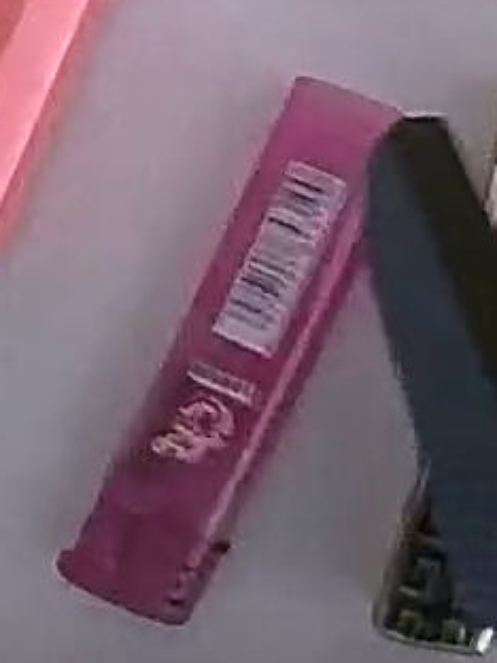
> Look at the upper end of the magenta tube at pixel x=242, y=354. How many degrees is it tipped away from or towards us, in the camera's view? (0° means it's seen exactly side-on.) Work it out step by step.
Ends: upper x=352, y=89; lower x=122, y=612
Axis, lower to upper (right, down, forward): [0.38, -0.92, -0.03]
Result: 3 degrees towards us
